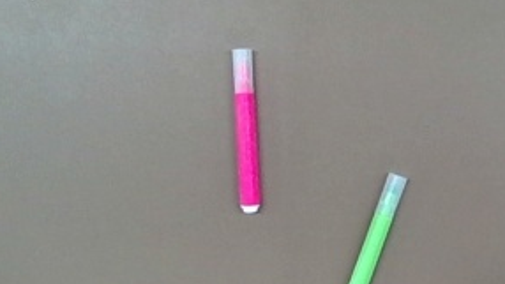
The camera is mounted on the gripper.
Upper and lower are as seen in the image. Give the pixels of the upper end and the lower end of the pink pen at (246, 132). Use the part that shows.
(242, 50) and (251, 212)
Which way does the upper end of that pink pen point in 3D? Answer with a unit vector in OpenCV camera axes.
(-0.05, -1.00, -0.04)
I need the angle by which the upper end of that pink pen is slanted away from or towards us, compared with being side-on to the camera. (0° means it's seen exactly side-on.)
1 deg towards
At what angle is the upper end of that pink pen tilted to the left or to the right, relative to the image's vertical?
3 deg left
